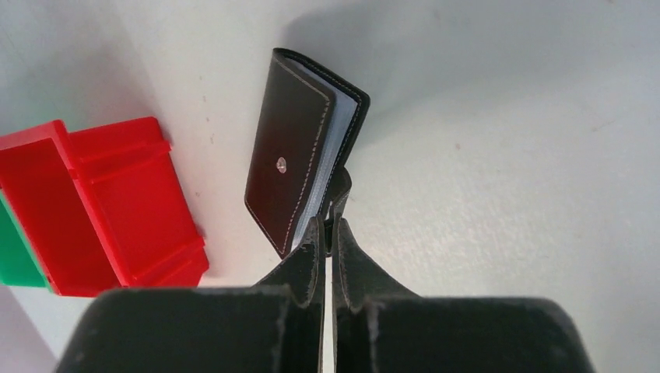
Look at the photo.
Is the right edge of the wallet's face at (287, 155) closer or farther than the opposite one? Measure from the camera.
Closer.

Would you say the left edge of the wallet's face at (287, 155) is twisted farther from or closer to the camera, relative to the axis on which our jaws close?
Farther.

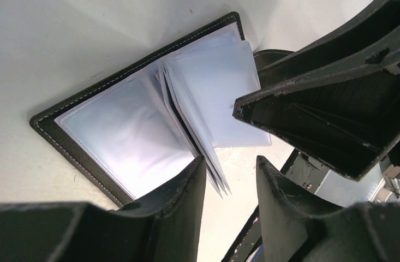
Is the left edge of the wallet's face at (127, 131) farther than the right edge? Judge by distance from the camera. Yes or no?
No.

